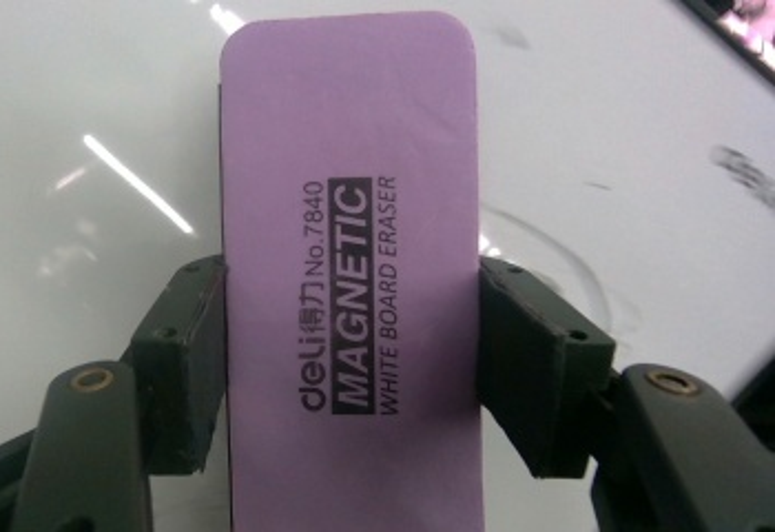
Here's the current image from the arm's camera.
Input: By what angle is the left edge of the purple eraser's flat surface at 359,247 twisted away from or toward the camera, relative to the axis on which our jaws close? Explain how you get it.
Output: Normal (right, down, forward): [0.10, 0.06, -0.99]
Line between the fingertips: [0.98, 0.01, 0.18]
Result: 5° away.
